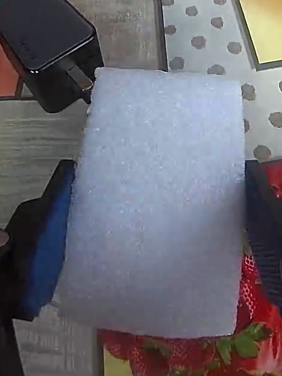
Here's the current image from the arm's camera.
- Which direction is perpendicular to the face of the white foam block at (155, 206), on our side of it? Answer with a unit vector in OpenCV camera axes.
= x=-0.07, y=-0.28, z=-0.96
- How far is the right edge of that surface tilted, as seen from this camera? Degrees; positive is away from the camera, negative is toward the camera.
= -2
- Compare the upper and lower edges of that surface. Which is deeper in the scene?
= upper
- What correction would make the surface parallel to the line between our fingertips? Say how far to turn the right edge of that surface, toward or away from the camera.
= turn it away from the camera by 2 deg
